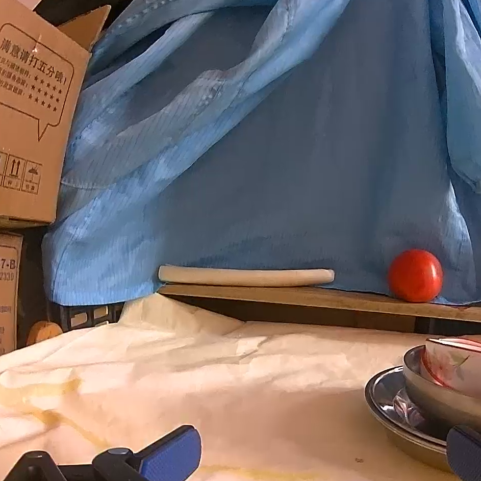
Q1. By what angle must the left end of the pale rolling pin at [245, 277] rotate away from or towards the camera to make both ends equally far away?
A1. turn it towards the camera by 1°

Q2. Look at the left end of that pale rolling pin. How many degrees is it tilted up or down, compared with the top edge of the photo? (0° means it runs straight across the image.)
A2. up by 1°

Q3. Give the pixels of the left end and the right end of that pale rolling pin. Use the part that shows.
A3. [158, 276] and [333, 280]

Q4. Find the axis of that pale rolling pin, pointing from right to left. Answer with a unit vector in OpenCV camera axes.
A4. x=-1.00, y=-0.03, z=0.04

